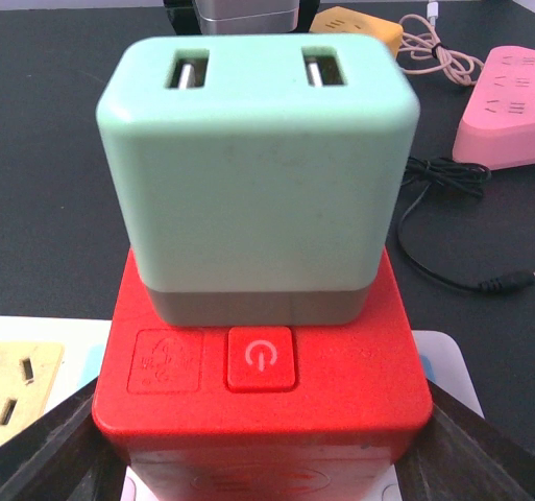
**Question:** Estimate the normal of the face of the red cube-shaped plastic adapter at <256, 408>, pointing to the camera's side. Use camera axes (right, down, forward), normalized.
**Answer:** x=0.02, y=-0.67, z=-0.74

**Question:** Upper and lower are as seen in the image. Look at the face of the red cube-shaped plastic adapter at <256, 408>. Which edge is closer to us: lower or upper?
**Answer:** Lower

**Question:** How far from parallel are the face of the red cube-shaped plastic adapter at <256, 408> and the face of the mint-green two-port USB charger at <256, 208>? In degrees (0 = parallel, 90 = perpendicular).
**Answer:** 87°

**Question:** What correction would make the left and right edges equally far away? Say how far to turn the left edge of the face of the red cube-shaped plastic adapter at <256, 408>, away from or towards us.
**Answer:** 0°

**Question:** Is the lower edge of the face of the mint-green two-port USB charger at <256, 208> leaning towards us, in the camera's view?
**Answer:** No

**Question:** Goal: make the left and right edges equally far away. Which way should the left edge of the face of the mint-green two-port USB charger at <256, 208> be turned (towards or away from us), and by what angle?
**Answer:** Turn it away from us by 2°

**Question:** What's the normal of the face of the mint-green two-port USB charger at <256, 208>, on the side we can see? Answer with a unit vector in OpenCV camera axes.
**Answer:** x=0.05, y=0.70, z=-0.71

